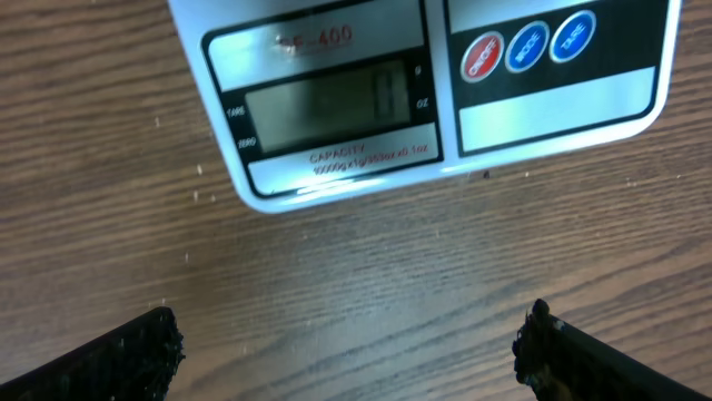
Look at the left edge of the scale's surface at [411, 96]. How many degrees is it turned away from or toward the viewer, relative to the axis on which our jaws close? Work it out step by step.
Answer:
Normal (right, down, forward): [0.04, 0.39, -0.92]
Line between the fingertips: [1.00, 0.01, 0.00]
Result: 3° toward
